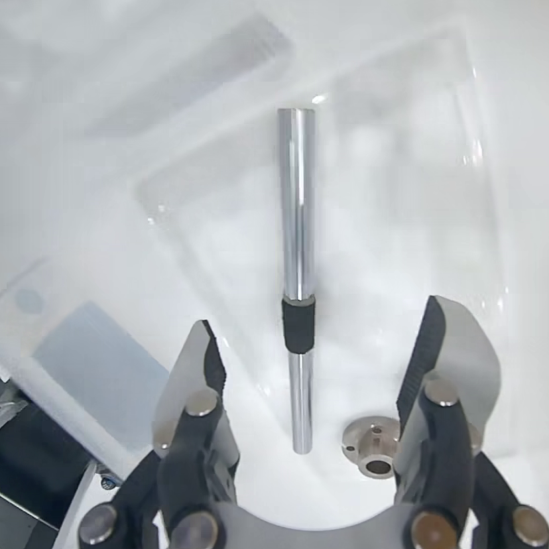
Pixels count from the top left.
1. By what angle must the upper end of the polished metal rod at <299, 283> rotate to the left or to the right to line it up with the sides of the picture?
turn it 1° to the right
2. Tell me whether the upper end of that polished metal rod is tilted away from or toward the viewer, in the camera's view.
toward the viewer
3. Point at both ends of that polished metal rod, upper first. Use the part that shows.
<298, 108> and <301, 454>
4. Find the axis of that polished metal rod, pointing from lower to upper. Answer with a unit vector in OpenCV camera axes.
(-0.04, -0.91, -0.41)
